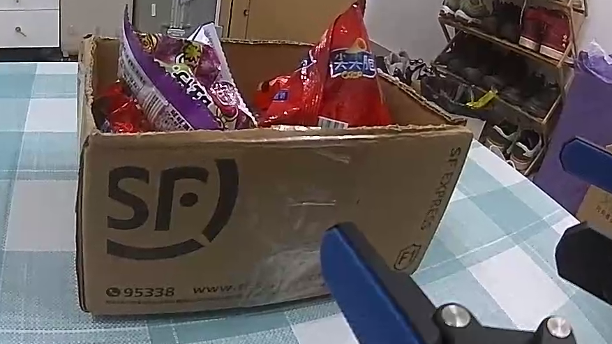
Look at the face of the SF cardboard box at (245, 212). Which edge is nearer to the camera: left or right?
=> Left
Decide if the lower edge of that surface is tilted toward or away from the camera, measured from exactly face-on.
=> Away
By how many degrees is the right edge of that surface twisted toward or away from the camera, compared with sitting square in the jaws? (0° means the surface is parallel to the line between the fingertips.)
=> 4 deg away
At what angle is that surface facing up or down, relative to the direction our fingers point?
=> 7 deg down
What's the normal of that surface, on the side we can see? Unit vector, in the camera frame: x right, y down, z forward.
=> x=0.41, y=0.53, z=-0.74
